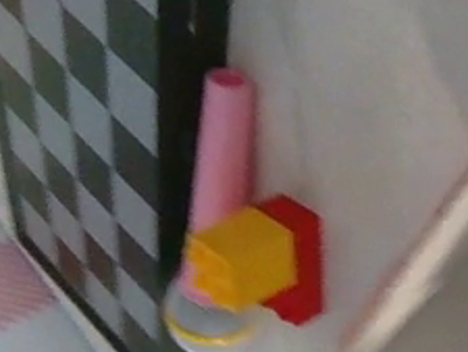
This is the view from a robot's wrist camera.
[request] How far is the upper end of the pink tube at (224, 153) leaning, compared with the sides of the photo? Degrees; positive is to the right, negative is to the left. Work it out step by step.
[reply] Ends: upper (233, 69); lower (215, 235)
Result: 6
